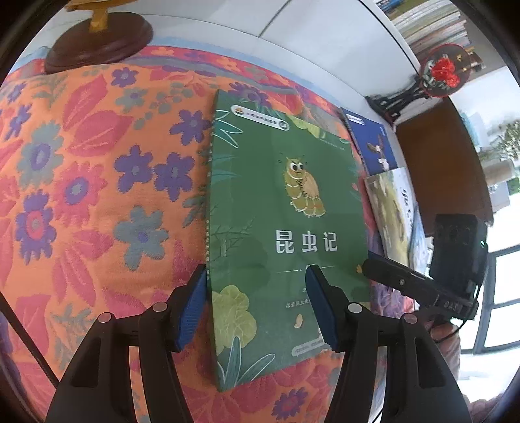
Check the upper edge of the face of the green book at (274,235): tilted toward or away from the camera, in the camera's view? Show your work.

Normal (right, down, forward): (0.48, -0.22, -0.85)
Result: Away from the camera.

